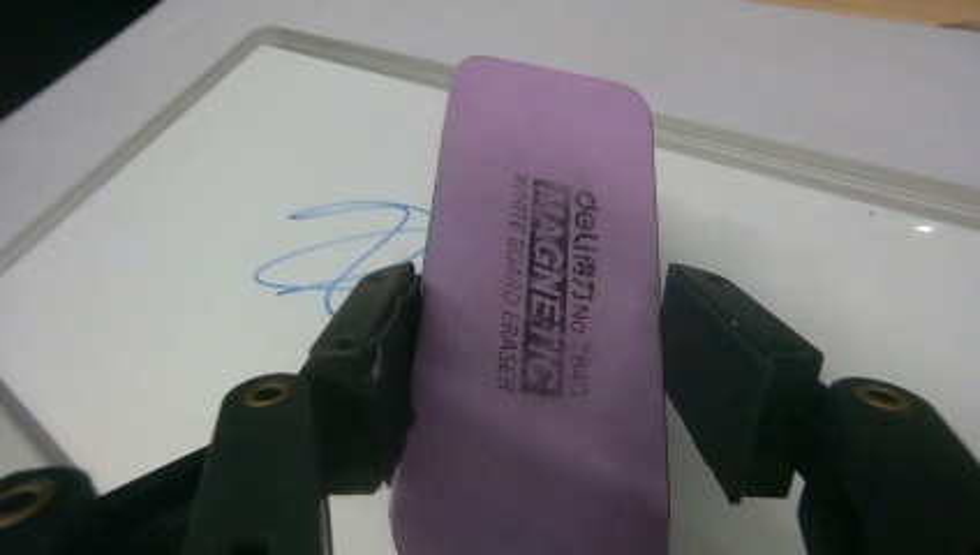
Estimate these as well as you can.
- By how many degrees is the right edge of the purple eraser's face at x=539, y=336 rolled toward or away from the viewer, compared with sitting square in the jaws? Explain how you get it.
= Normal (right, down, forward): x=0.06, y=-0.33, z=-0.94
Line between the fingertips: x=1.00, y=0.01, z=0.01
Result: Away by 3°
